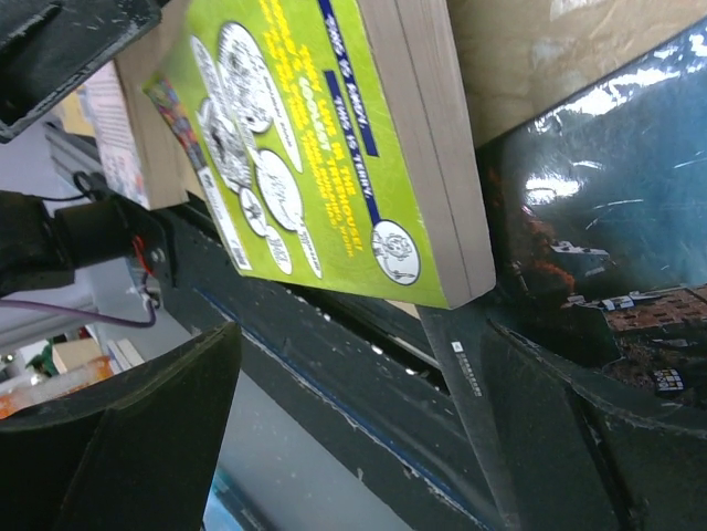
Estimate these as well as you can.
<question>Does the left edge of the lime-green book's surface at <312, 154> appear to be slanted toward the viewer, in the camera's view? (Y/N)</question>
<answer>N</answer>
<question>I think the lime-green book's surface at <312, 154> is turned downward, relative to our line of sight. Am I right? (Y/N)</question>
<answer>Y</answer>
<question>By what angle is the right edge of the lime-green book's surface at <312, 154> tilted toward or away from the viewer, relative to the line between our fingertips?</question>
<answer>toward by 49 deg</answer>
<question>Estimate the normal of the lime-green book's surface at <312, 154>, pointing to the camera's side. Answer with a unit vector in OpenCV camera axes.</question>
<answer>(-0.77, 0.42, -0.48)</answer>
